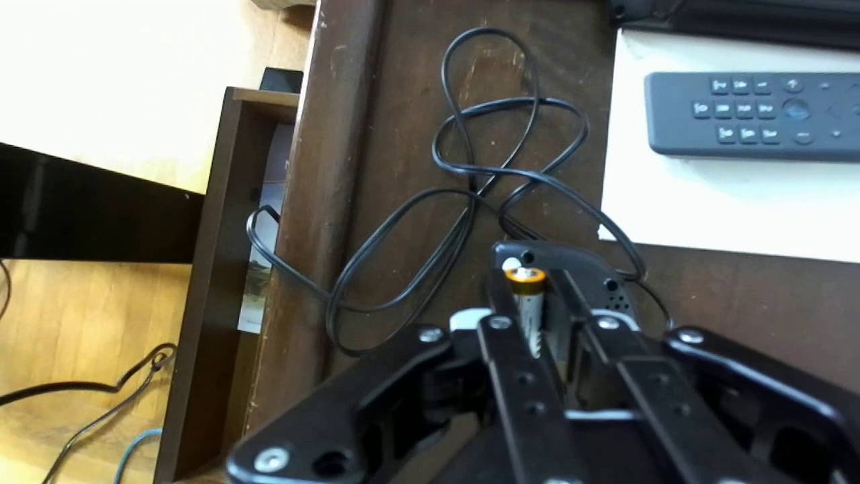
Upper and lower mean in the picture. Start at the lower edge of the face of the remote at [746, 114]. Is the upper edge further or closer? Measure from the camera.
further
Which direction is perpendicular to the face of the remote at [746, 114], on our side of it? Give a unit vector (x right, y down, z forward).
x=-0.12, y=-0.31, z=-0.94
